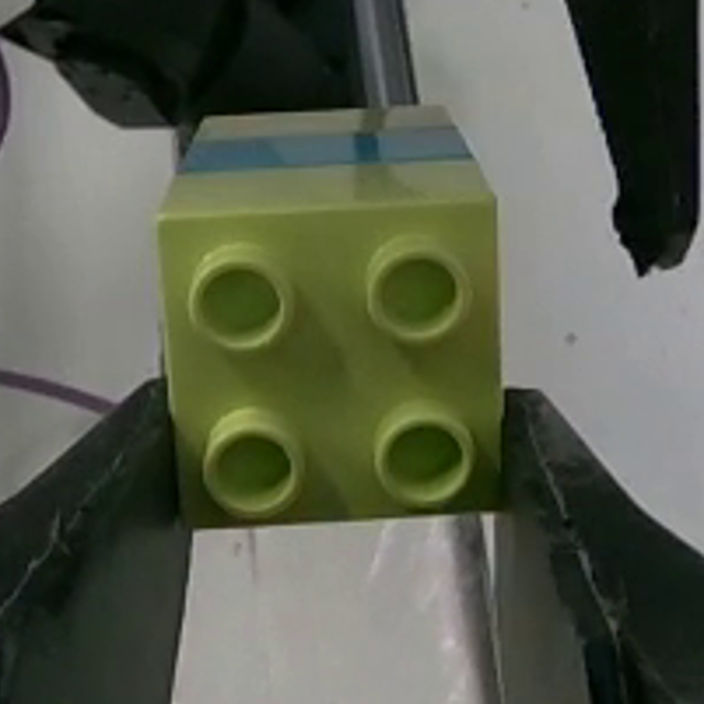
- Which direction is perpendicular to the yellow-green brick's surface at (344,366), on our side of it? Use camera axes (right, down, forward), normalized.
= [0.07, 0.30, -0.95]
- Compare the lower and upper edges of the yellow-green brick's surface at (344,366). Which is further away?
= The lower edge.
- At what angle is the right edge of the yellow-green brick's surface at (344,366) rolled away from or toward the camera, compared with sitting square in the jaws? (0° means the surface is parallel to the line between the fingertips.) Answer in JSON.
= {"direction": "away", "degrees": 6}
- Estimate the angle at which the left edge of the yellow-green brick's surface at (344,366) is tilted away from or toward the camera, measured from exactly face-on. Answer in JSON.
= {"direction": "toward", "degrees": 4}
